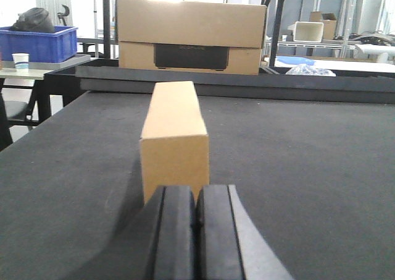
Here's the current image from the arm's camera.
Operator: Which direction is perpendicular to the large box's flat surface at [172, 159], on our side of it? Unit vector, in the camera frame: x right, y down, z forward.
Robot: (0.16, 0.37, -0.91)
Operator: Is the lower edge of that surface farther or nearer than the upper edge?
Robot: Farther.
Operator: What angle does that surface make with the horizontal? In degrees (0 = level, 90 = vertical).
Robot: 90 degrees.
